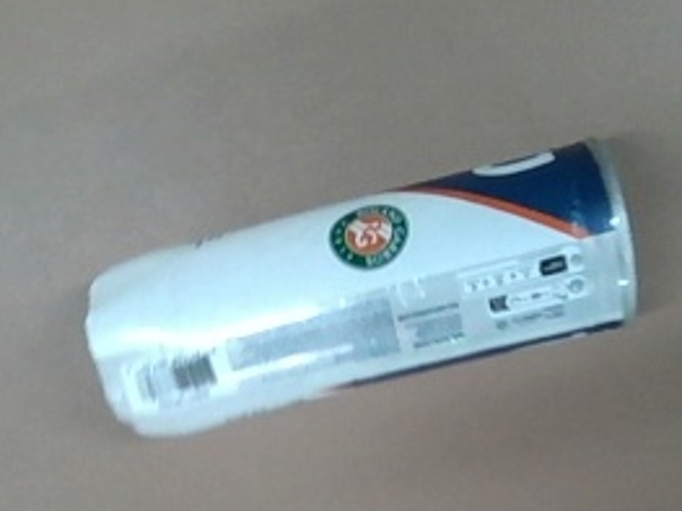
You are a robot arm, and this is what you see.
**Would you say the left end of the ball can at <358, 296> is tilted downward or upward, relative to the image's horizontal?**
Downward

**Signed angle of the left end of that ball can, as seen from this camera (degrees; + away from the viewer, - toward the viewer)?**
4

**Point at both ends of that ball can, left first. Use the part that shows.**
<96, 373> and <630, 218>

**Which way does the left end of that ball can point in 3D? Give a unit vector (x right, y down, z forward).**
x=-0.96, y=0.28, z=0.08

